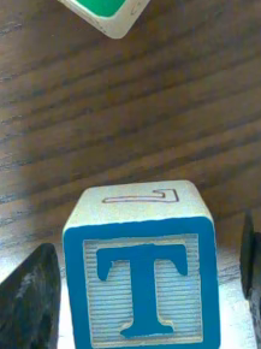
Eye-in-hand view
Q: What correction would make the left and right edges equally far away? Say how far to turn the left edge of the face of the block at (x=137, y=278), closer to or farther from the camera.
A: turn it closer to the camera by 1 degree
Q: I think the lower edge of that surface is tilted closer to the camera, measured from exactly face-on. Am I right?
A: no
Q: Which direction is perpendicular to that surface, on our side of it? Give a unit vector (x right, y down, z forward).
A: (-0.03, 0.21, -0.98)
